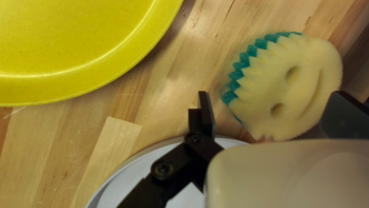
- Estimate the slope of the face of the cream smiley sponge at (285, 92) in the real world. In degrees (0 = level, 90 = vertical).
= 4 deg.
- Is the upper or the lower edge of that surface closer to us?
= The upper edge.
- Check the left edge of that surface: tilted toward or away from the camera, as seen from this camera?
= Toward the camera.
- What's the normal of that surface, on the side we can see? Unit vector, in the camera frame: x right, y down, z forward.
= (0.21, 0.40, -0.89)
